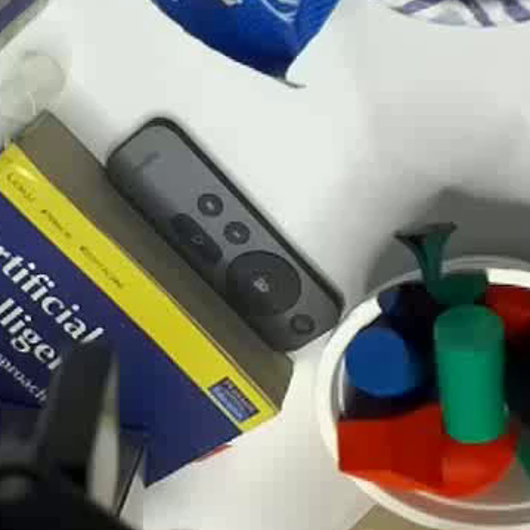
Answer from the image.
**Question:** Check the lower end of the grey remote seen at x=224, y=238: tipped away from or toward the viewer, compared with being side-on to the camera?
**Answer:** away from the viewer

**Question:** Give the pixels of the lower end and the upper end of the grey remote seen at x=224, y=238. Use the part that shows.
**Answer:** x=320, y=338 and x=129, y=137

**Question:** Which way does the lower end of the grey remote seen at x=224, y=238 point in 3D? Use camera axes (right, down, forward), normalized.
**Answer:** (0.65, 0.69, 0.31)

